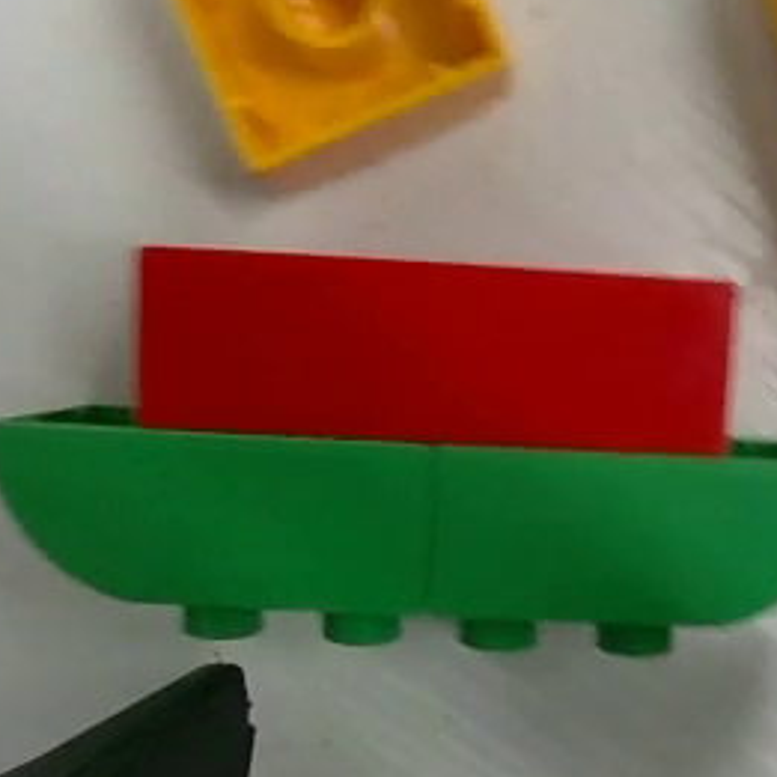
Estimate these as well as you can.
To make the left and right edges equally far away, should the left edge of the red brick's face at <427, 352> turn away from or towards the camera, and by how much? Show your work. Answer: Normal (right, down, forward): x=-0.13, y=0.01, z=-0.99
Result: Turn it towards the camera by 6 degrees
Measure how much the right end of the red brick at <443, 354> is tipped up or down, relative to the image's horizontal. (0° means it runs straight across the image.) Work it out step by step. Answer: Ends: right <734, 374>; left <136, 334>
Result: Down by 4 degrees
